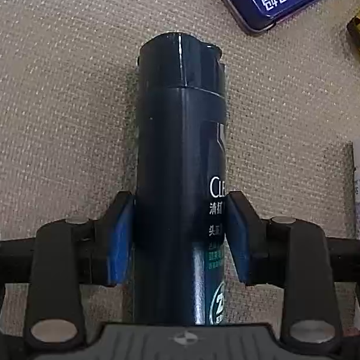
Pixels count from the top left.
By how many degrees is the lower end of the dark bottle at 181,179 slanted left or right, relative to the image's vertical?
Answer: Left by 1 degree.
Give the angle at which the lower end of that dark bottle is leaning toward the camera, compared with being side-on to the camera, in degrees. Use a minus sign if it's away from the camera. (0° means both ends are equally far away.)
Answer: 4
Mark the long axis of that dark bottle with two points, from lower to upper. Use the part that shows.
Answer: 177,326 and 185,32
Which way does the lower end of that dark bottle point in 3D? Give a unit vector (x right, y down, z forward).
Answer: (-0.03, 1.00, -0.07)
